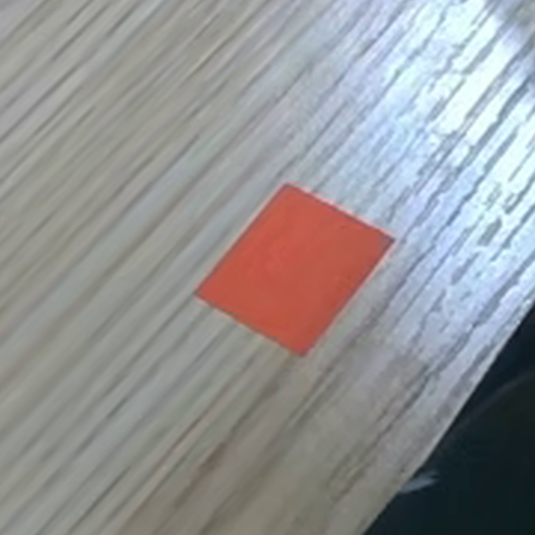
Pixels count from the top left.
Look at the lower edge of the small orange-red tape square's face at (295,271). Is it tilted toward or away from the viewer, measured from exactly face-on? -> Toward.
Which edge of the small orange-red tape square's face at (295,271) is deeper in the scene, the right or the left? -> Left.
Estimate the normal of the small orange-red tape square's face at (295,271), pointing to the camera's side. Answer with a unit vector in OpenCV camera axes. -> x=-0.38, y=-0.39, z=-0.84
